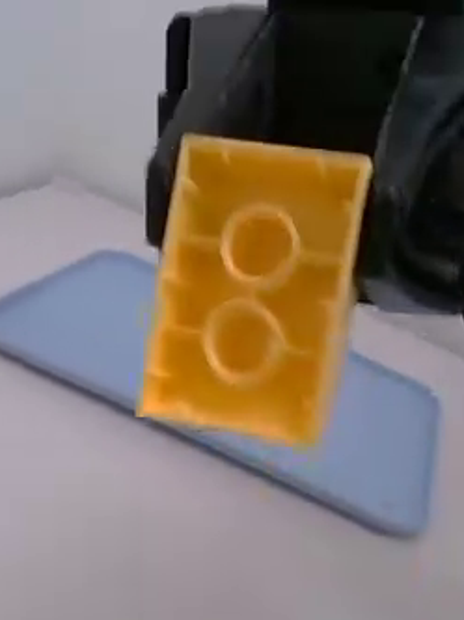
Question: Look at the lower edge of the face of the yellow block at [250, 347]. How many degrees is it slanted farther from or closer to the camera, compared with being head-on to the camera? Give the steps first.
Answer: Normal (right, down, forward): x=-0.26, y=-0.04, z=-0.97
Result: 0 degrees

